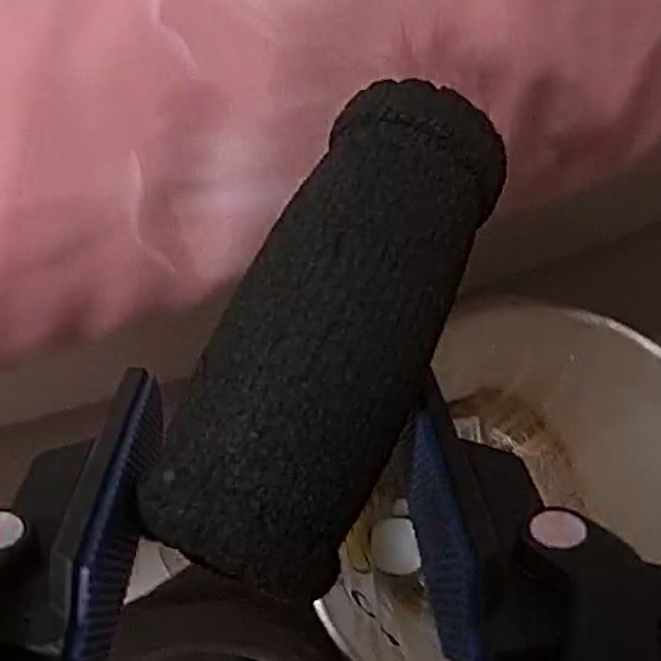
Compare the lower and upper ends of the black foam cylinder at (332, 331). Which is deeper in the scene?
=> Upper
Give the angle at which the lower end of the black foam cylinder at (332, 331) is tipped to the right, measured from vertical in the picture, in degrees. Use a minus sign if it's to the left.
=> -25
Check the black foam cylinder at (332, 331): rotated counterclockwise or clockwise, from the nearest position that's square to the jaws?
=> CW
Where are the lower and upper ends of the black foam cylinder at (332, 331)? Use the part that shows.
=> (217, 571) and (440, 85)
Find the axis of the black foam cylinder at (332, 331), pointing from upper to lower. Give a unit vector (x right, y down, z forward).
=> (-0.38, 0.83, -0.40)
